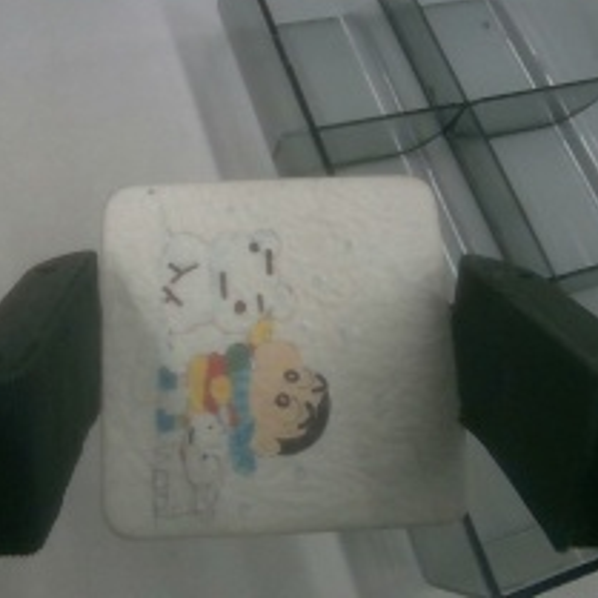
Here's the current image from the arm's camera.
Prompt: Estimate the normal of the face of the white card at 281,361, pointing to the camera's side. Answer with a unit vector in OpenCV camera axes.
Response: x=0.14, y=-0.14, z=-0.98

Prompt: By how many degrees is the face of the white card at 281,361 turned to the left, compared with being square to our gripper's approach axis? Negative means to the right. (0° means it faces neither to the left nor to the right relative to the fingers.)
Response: -1

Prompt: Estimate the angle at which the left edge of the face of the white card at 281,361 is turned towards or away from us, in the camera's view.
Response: 6° towards us

